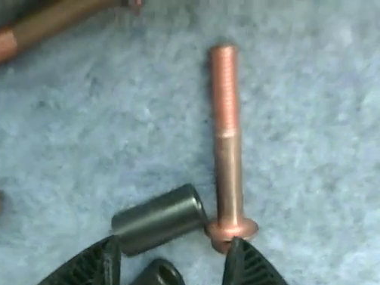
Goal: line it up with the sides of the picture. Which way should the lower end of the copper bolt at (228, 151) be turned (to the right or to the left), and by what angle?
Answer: turn it 3 degrees to the left
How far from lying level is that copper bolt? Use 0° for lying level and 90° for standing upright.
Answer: 4 degrees
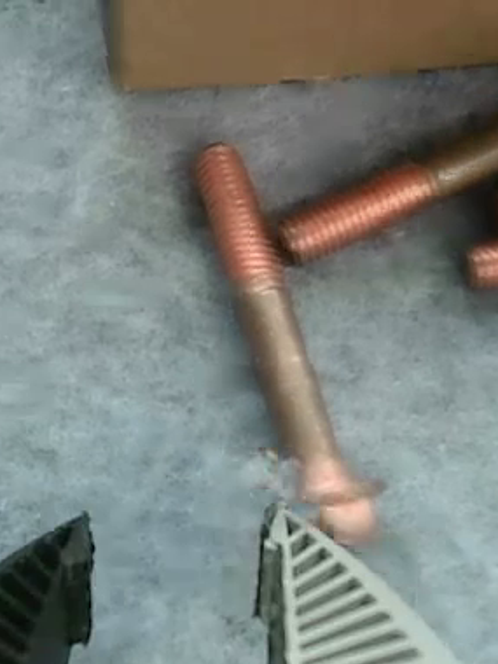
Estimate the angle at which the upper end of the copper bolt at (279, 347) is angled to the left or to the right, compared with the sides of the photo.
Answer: 19 degrees to the left
